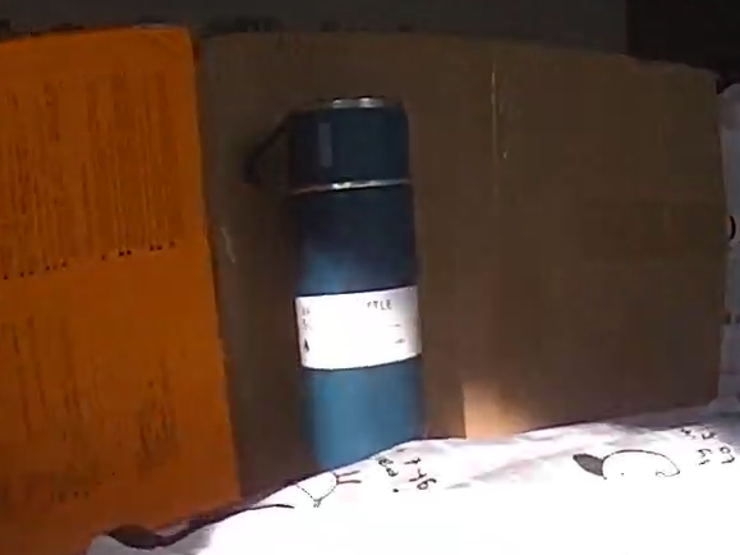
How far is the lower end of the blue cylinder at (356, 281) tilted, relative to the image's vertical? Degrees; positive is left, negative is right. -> -3
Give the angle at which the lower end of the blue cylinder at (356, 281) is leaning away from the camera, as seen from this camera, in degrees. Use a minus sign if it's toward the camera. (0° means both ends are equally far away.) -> 4
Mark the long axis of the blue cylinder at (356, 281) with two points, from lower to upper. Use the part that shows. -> (369, 464) and (347, 99)
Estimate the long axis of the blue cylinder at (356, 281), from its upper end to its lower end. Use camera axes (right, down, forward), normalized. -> x=0.07, y=1.00, z=0.06
